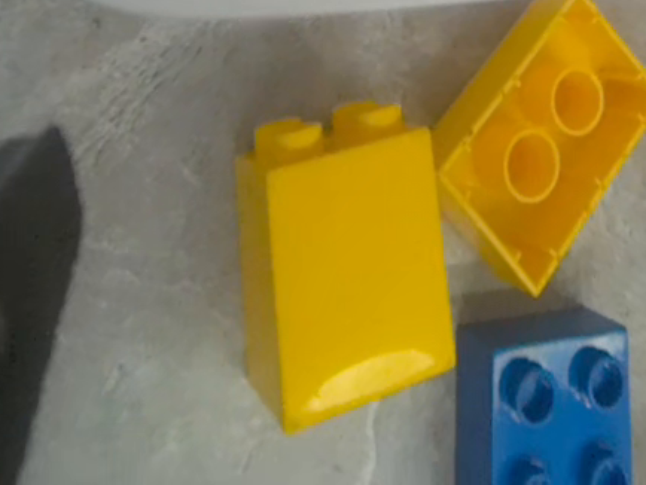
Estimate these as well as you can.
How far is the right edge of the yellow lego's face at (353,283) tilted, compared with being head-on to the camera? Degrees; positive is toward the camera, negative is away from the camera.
-16

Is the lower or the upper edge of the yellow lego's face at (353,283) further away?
Lower

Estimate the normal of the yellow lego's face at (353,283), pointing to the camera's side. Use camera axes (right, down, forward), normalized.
[0.25, 0.15, -0.96]

